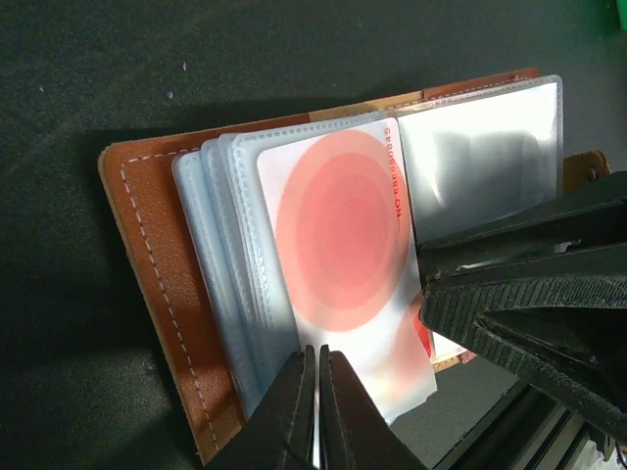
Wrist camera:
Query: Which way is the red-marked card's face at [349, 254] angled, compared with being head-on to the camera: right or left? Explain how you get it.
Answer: Normal (right, down, forward): [0.64, 0.08, -0.76]
Result: right
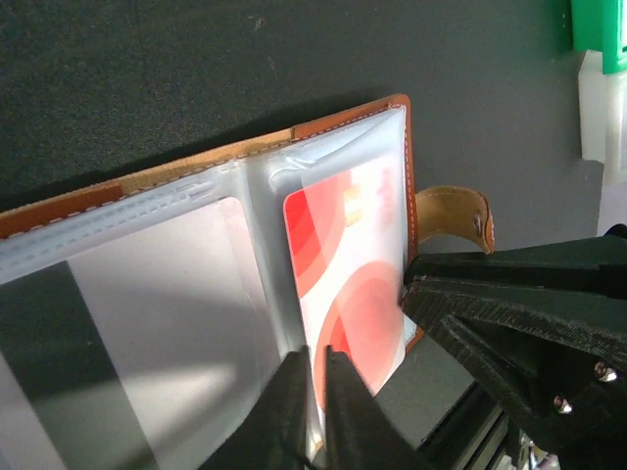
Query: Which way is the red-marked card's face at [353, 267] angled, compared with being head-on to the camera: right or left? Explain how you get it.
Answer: Normal (right, down, forward): [0.74, 0.15, -0.66]
Result: right
